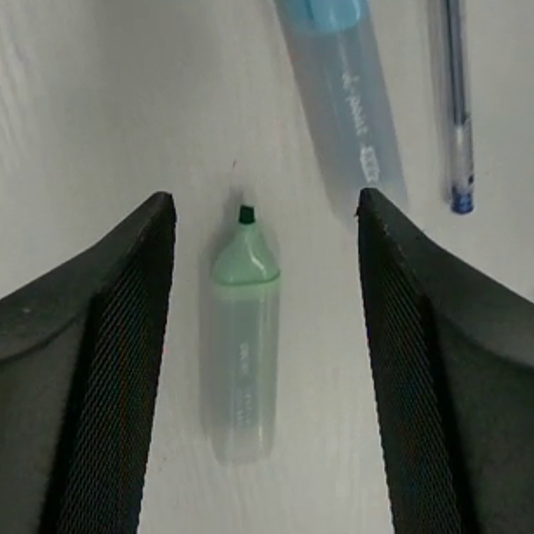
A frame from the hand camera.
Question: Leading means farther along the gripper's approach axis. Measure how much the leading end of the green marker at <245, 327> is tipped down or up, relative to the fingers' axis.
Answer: 63° up

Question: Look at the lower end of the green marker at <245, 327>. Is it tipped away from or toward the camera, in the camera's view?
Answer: away from the camera

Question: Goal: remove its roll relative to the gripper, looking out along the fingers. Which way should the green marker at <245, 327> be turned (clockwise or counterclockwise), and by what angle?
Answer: turn it 2° counterclockwise

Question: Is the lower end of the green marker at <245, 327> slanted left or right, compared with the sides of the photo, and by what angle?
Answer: 1° left

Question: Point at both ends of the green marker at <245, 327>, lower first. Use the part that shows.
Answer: <242, 461> and <247, 206>

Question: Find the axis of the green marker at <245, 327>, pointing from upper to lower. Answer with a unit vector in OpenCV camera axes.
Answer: x=-0.03, y=0.82, z=0.58

